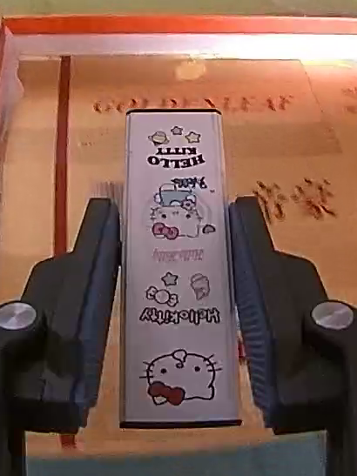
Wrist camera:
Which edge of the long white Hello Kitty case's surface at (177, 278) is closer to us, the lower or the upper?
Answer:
The lower edge
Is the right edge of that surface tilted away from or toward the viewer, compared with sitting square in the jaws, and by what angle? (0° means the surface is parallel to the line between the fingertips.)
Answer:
Away from the viewer by 6 degrees
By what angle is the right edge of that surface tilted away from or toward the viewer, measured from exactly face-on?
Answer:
Away from the viewer by 7 degrees
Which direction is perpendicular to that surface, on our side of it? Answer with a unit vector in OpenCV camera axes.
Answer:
(0.12, -0.30, -0.95)
